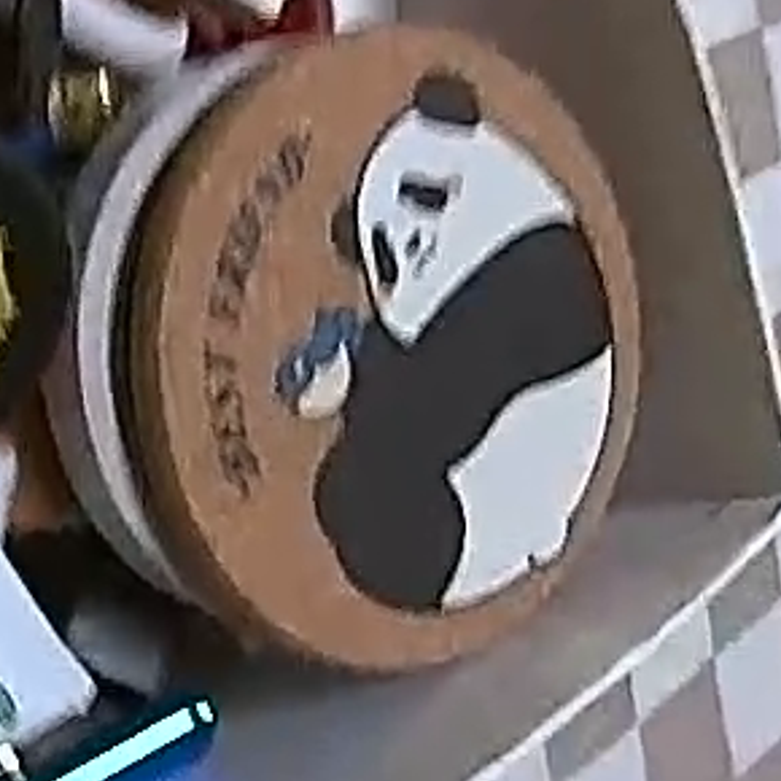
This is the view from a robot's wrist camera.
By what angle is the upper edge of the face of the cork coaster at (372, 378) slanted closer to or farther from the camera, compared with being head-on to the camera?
Closer by 3 degrees.
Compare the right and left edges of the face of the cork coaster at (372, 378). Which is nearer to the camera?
Left.
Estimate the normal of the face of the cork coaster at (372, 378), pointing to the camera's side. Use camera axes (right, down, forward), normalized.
(0.64, 0.04, -0.77)
